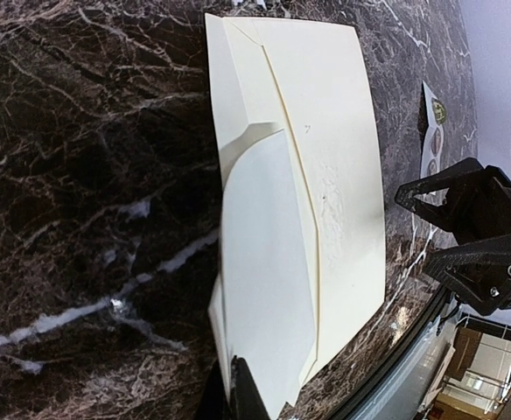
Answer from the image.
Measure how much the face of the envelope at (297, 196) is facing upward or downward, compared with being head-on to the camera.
downward by 7°
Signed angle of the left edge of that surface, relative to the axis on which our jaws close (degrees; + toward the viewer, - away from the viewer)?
37
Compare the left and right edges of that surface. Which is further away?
the right edge
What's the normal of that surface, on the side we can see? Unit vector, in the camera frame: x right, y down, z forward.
(0.67, 0.11, -0.74)
